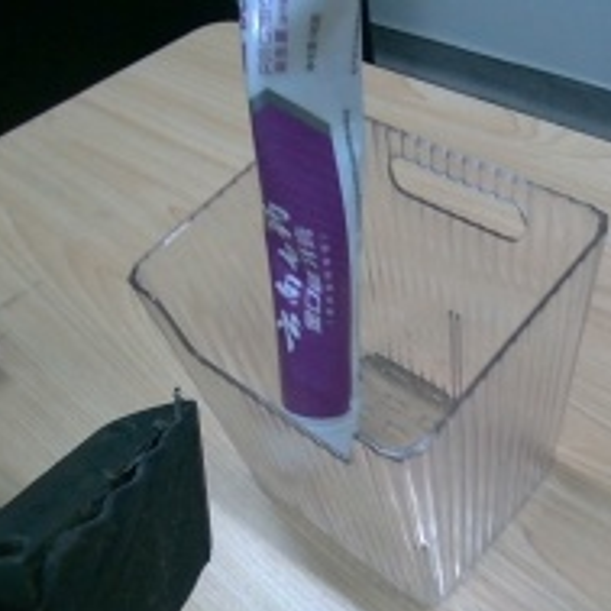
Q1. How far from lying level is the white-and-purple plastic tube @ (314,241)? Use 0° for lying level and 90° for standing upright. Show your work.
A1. Ends: lower (326,455); upper (301,0)
Axis, upper to lower (right, down, forward): x=0.05, y=0.95, z=0.31
Up: x=-0.20, y=-0.70, z=-0.68
Result: 63°

